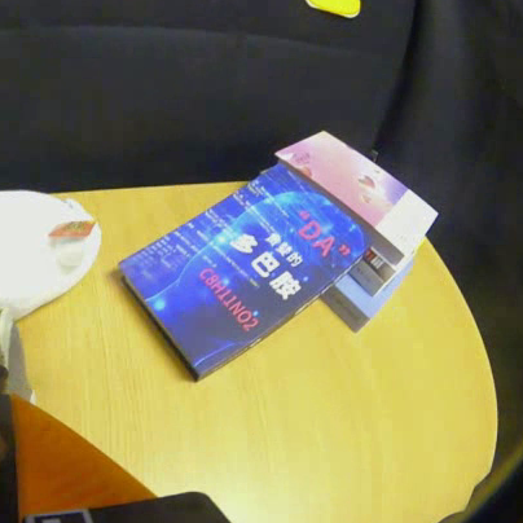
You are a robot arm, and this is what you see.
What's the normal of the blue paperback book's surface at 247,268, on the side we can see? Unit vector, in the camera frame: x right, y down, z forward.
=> x=0.16, y=-0.52, z=-0.84
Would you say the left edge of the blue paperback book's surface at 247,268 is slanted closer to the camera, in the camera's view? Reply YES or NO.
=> YES
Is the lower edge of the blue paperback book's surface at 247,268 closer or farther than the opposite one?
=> Closer
